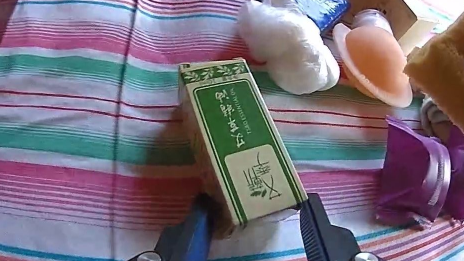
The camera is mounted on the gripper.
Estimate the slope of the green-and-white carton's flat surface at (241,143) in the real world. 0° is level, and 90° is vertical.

9 degrees.

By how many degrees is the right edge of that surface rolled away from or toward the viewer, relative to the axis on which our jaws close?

Away from the viewer by 11 degrees.

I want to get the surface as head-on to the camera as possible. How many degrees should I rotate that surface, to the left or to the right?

Turn it to the left by 10 degrees.

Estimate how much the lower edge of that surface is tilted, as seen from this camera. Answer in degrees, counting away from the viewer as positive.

-25

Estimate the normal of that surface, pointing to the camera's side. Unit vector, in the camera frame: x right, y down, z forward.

x=0.14, y=-0.45, z=-0.88

